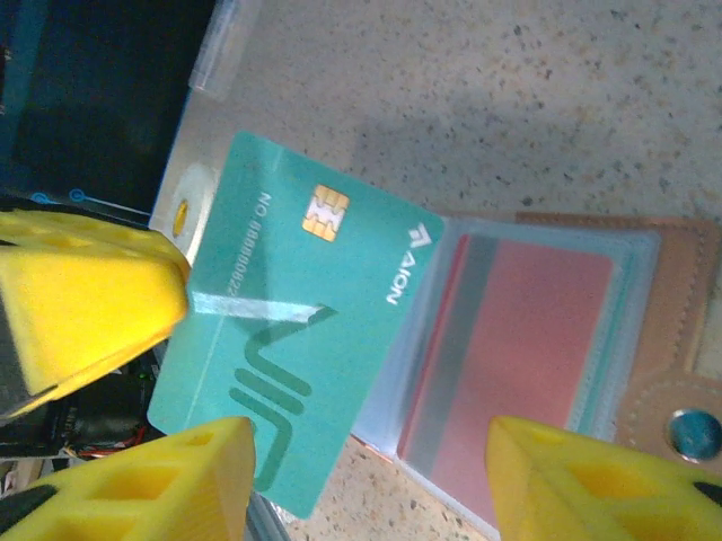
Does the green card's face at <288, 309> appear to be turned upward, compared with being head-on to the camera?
nope
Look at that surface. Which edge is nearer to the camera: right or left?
right
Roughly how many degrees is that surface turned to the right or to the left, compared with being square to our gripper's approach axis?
13° left
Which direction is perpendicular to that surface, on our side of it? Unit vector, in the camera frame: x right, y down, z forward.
x=-0.23, y=0.15, z=-0.96
